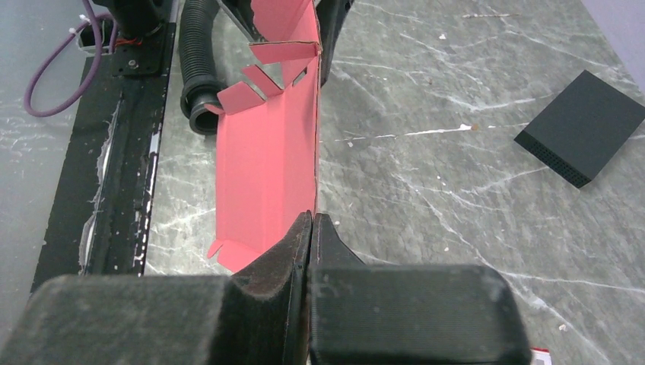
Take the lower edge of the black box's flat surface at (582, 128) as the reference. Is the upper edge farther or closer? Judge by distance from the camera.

farther

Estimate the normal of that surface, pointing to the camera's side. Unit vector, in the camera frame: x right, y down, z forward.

[-0.02, -0.44, -0.90]

